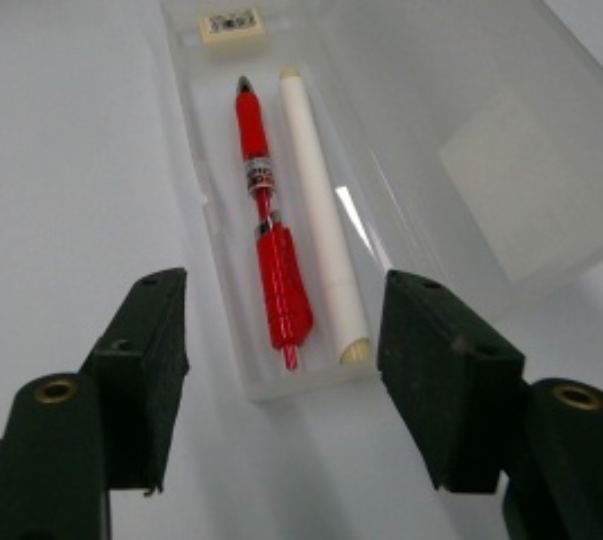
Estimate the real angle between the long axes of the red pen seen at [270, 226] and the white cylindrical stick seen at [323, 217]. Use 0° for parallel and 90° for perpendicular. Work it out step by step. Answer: Ends: upper [239, 78]; lower [299, 369]
Axis, lower to upper (right, down, forward): (-0.20, -0.87, 0.46)
Other ends: upper [287, 69]; lower [358, 361]
Other axis, lower to upper: (-0.17, -0.87, 0.47)
Result: 1°.
